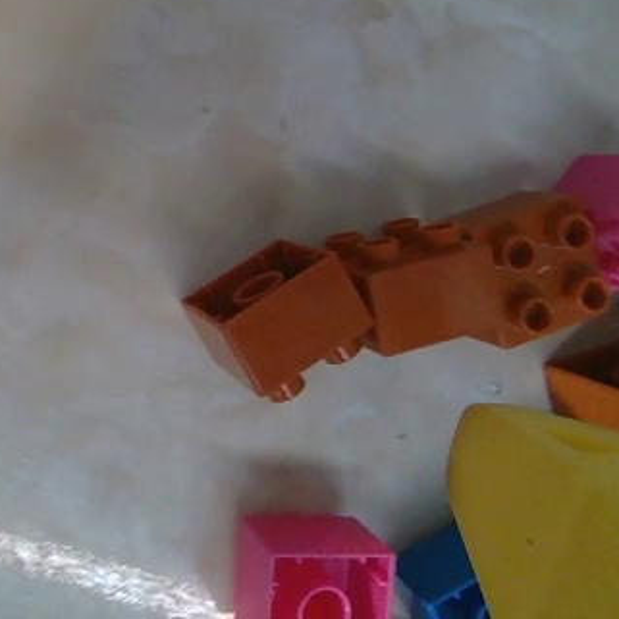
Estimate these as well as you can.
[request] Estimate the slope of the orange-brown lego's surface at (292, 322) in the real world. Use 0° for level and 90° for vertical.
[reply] 1°
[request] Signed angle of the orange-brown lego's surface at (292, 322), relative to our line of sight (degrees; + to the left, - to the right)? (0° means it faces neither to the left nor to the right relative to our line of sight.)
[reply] -23
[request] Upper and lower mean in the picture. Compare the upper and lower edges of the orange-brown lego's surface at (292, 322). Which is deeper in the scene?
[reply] the lower edge
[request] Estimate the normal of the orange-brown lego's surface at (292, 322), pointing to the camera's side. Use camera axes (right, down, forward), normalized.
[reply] x=0.41, y=0.17, z=-0.90
